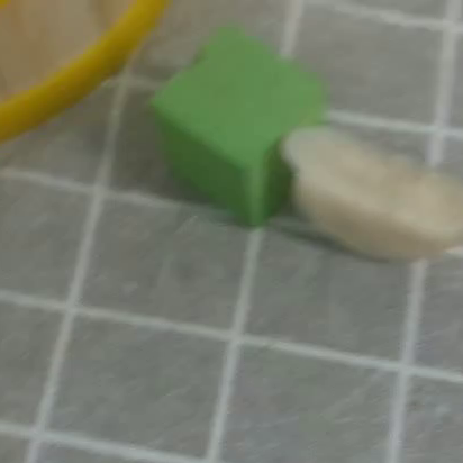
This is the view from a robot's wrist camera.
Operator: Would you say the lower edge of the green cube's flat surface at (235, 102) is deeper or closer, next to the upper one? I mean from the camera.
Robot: closer
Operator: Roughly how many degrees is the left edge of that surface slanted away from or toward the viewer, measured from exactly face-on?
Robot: 5° away from the viewer
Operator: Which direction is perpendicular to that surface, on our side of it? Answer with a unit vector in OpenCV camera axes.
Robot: (-0.07, -0.52, -0.85)
